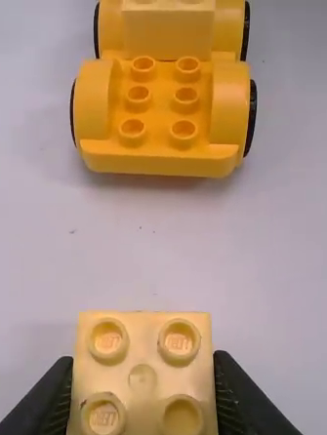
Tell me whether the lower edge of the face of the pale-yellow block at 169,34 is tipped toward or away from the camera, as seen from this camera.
away
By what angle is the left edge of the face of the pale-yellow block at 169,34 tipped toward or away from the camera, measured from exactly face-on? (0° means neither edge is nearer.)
away by 5 degrees
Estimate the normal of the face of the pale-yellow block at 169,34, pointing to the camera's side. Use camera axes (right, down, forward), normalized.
x=-0.10, y=0.73, z=-0.67
